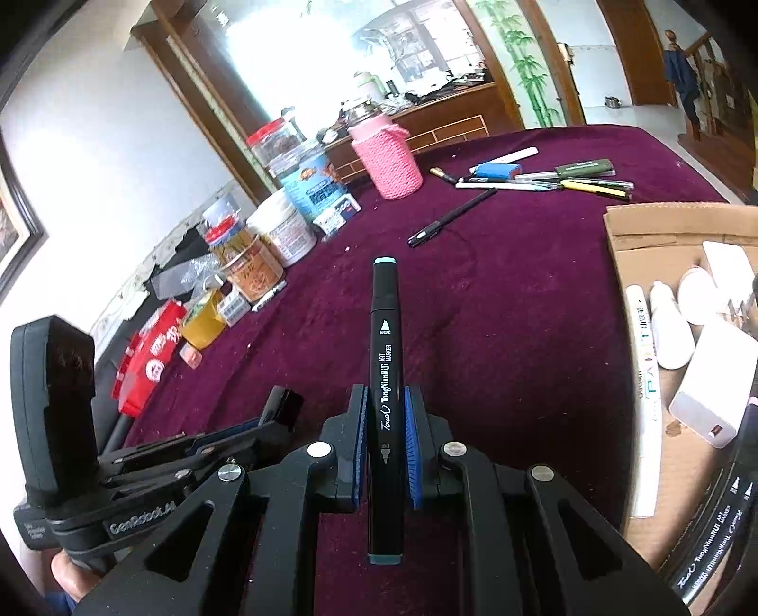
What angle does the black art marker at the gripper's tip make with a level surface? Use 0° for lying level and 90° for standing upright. 12 degrees
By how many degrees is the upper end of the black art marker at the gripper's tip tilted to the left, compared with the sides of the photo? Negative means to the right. 1
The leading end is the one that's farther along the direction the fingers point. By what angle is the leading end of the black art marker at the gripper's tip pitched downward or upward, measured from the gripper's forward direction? 42 degrees up
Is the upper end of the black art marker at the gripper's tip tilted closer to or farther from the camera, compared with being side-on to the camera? farther
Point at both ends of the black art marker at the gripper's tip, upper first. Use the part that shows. (383, 256) and (389, 564)
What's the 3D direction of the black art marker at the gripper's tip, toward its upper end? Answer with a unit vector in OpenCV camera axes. [-0.01, -0.81, 0.58]
